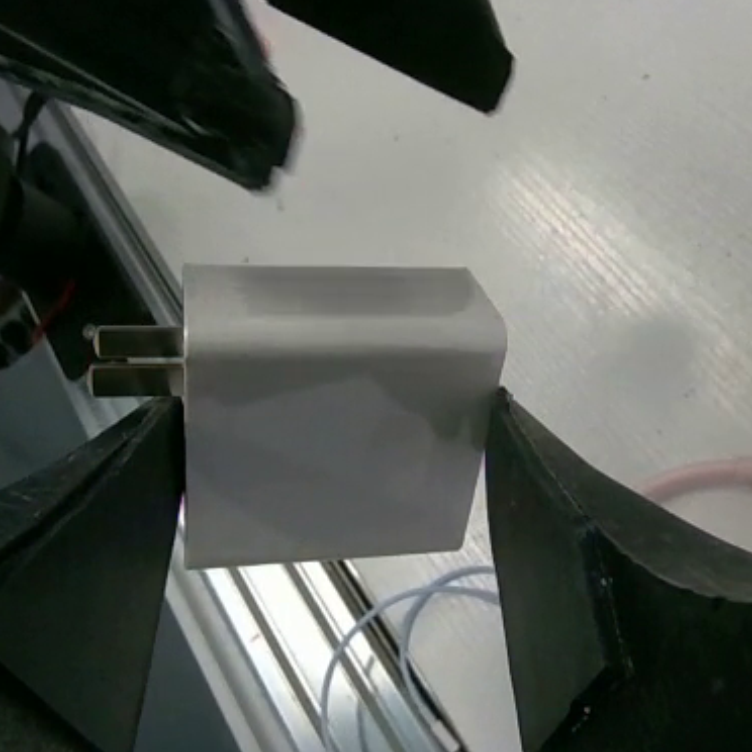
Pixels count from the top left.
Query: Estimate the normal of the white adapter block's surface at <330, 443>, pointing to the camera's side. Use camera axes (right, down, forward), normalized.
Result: (0.20, 0.55, -0.81)
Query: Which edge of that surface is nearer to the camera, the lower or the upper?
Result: Upper.
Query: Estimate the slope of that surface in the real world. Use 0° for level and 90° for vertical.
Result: 60 degrees.
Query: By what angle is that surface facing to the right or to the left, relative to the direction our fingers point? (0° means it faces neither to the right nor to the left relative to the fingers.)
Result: Right by 12 degrees.
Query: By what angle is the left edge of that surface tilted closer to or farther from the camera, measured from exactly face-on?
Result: Closer by 11 degrees.
